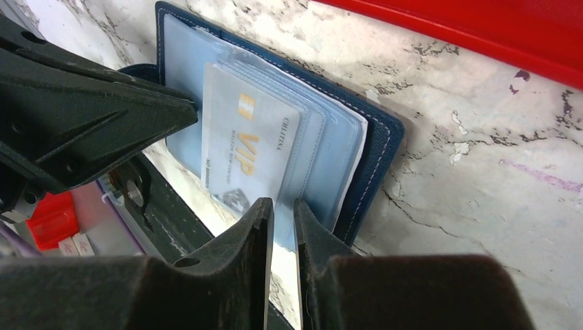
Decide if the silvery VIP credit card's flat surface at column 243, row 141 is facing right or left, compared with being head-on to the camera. left
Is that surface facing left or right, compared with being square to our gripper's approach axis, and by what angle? left by 34 deg
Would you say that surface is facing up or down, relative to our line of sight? down
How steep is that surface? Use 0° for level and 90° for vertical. 6 deg
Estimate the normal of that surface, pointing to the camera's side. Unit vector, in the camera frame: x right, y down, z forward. [-0.55, 0.42, -0.72]
